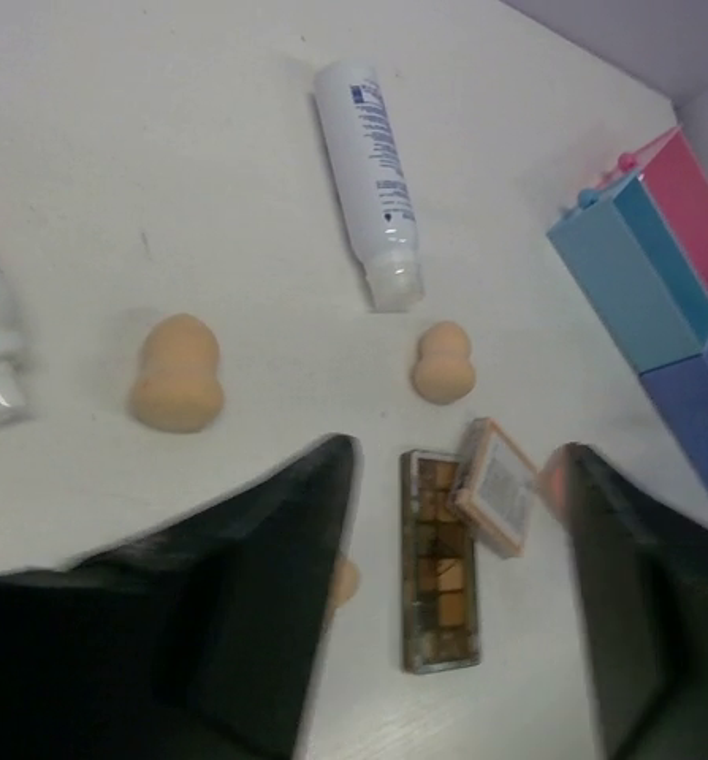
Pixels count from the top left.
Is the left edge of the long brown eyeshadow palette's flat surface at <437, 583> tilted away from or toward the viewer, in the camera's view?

toward

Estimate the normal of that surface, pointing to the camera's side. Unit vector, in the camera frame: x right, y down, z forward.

(0.53, -0.25, -0.81)

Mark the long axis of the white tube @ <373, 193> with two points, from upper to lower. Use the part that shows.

<341, 60> and <402, 311>

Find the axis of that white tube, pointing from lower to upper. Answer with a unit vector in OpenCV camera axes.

(-0.22, -0.97, 0.12)

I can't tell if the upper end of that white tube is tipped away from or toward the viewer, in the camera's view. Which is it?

away

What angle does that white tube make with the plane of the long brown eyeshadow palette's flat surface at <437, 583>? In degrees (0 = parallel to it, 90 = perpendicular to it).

1°

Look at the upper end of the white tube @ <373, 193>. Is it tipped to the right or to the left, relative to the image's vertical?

left

